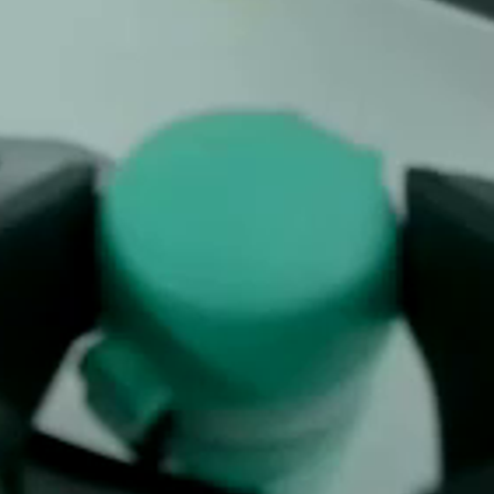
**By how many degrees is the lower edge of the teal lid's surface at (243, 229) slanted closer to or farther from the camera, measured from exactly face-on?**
closer by 20°

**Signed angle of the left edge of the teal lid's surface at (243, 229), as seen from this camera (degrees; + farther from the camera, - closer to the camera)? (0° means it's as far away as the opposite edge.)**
-1

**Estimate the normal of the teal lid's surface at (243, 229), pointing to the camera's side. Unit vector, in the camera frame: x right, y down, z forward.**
x=0.03, y=-0.32, z=-0.95

